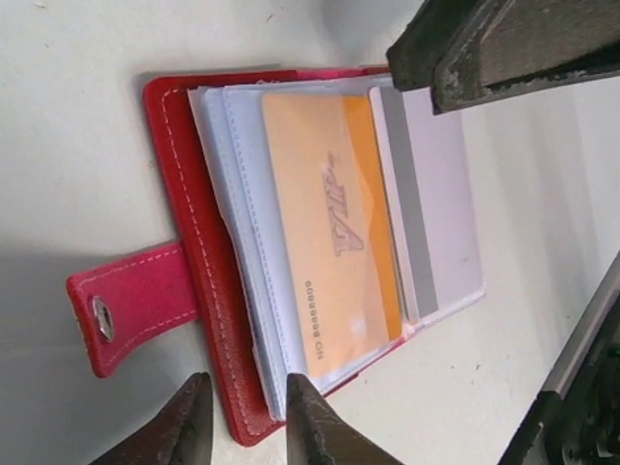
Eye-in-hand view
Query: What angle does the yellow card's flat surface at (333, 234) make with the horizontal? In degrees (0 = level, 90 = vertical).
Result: 1°
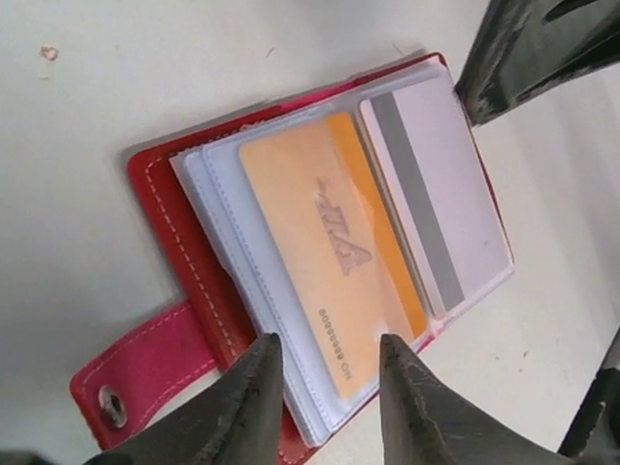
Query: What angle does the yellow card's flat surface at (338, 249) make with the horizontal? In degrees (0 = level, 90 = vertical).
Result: 1°
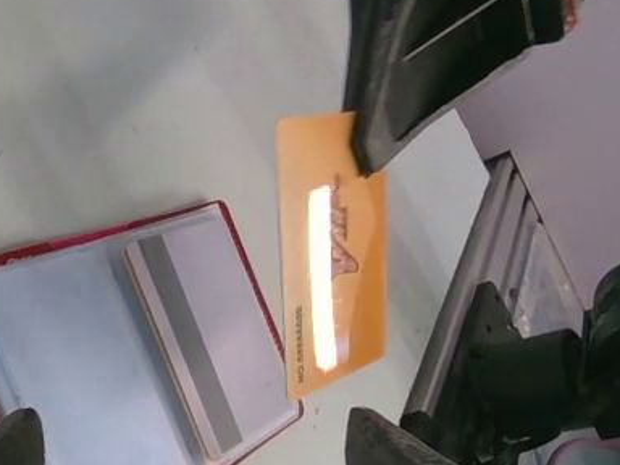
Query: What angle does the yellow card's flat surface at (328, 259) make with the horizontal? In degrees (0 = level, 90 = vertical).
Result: 24°
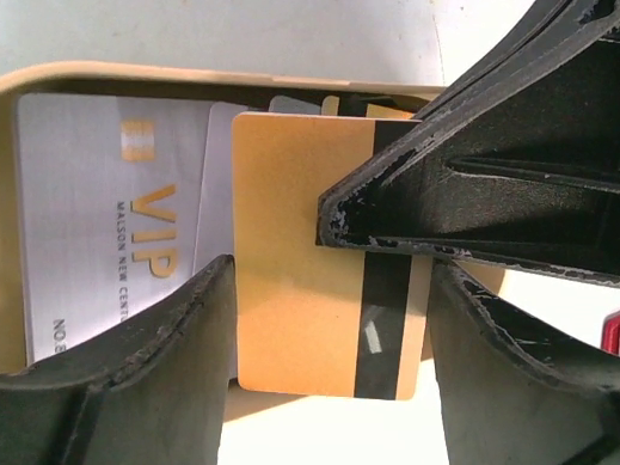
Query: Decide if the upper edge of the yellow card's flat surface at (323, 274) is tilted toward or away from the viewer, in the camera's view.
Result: Toward
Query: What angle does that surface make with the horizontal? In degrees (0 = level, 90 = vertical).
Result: 32°
